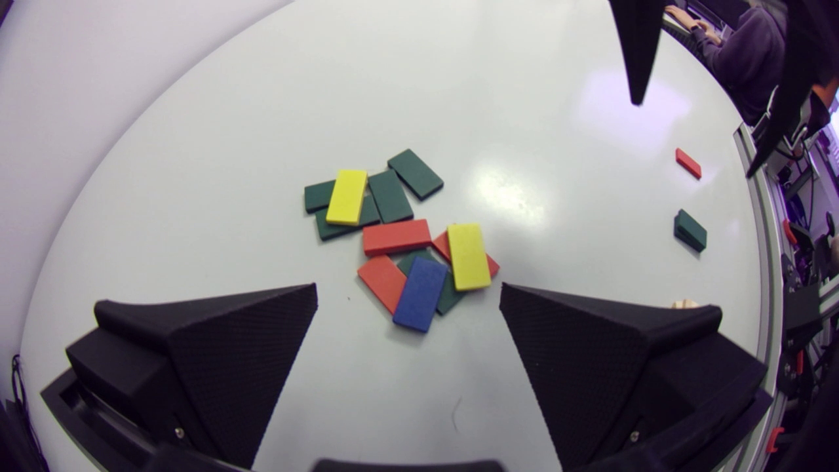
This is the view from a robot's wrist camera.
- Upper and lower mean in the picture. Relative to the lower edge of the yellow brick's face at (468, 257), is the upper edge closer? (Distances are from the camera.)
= No.
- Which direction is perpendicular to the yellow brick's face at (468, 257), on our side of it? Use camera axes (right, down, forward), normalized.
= (0.01, -0.42, -0.91)
